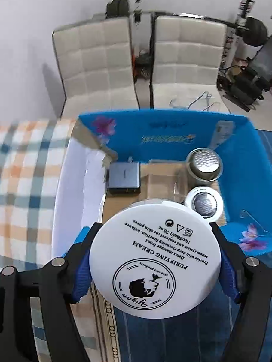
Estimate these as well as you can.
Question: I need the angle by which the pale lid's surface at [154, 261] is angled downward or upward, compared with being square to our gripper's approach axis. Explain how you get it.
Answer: Normal (right, down, forward): x=-0.10, y=-0.10, z=-0.99
Fingers: x=0.08, y=-0.28, z=0.96
Result: 22 deg upward

